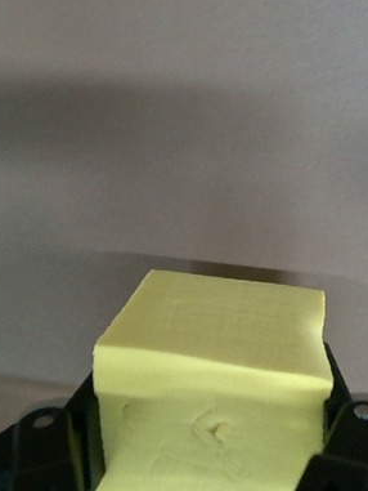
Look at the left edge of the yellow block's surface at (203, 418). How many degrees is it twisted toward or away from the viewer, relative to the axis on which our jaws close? away by 2 degrees
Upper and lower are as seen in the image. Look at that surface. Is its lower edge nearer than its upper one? no
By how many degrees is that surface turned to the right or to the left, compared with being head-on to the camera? left by 7 degrees
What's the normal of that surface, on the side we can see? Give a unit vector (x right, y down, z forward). [-0.16, 0.24, -0.96]
